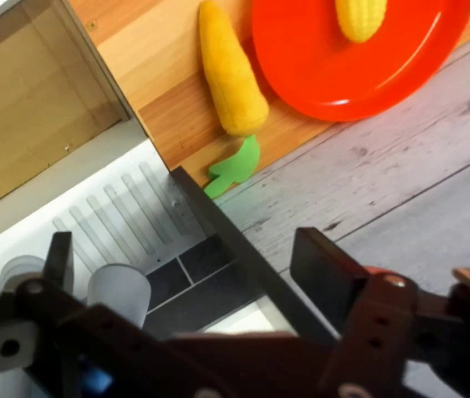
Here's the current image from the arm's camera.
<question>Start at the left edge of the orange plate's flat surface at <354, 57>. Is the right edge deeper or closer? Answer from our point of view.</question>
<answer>deeper</answer>
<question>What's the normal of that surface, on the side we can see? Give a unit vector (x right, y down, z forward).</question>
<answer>[0.26, 0.29, -0.92]</answer>
